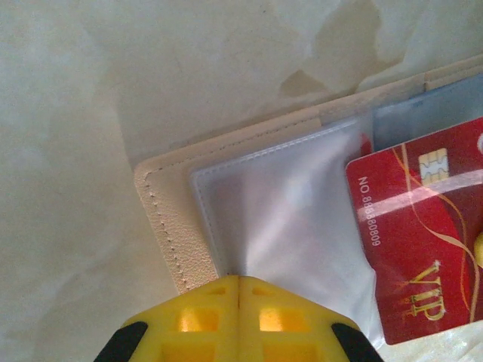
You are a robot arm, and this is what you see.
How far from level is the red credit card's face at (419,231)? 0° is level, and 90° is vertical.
19 degrees
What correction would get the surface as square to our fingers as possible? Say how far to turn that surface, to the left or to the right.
0 degrees
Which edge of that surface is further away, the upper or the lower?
Lower
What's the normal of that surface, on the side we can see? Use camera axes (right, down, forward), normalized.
[0.01, 0.34, -0.94]
